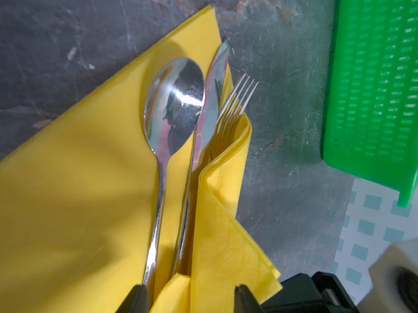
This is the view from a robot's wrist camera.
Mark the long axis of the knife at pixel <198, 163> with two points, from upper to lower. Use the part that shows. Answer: <224, 38> and <175, 278>
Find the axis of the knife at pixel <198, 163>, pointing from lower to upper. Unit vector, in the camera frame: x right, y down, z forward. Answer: [0.21, -0.98, 0.04]
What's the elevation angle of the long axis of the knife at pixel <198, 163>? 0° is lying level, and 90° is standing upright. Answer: 2 deg
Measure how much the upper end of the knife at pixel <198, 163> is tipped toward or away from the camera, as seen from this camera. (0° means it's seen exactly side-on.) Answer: 0 deg
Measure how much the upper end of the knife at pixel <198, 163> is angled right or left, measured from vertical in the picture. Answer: right by 11 deg
